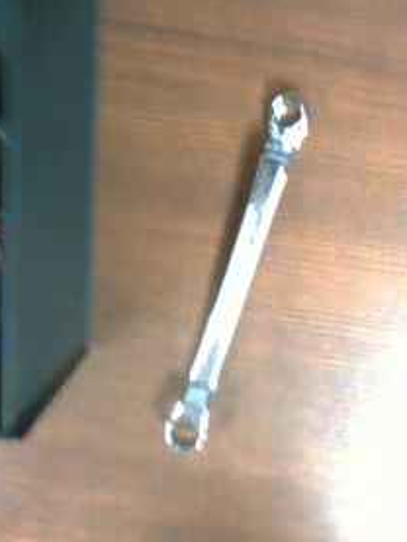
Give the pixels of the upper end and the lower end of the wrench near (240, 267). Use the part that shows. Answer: (298, 93) and (178, 452)
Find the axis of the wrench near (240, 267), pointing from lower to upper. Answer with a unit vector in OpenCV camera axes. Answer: (0.29, -0.91, -0.30)
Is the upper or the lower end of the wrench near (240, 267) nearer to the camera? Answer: upper
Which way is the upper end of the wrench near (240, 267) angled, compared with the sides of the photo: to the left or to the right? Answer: right
